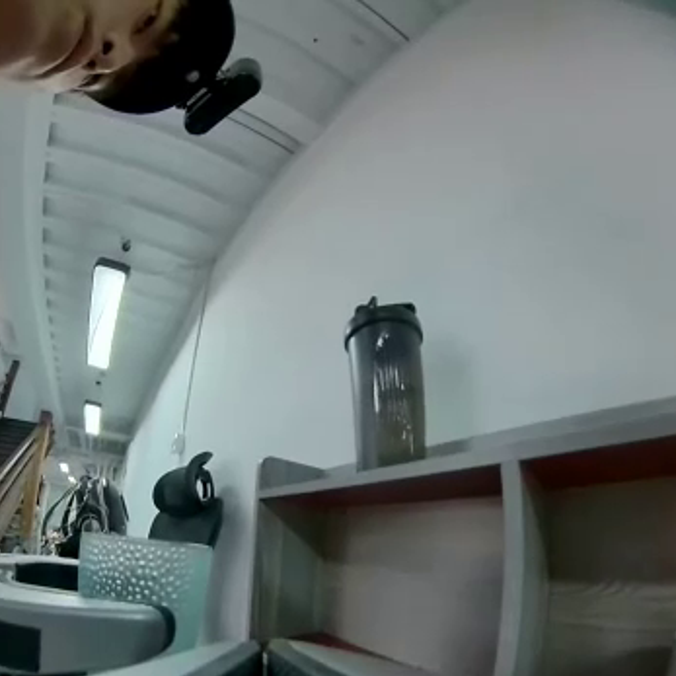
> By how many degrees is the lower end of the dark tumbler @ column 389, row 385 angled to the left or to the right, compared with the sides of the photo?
4 degrees right.
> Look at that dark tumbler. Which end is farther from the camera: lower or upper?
Upper.
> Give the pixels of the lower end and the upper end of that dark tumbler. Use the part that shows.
column 392, row 469 and column 379, row 298
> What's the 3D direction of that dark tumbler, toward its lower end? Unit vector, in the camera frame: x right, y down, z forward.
x=0.05, y=0.84, z=-0.54
